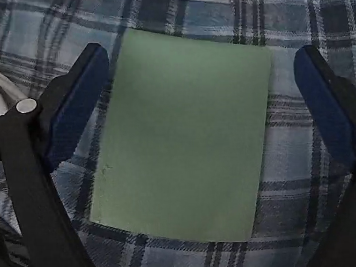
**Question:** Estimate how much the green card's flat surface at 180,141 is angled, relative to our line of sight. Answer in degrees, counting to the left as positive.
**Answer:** 0

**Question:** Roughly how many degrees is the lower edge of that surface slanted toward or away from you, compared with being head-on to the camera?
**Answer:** 2 deg away

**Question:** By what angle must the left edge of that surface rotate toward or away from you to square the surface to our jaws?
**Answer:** Turn it 4 deg away from me

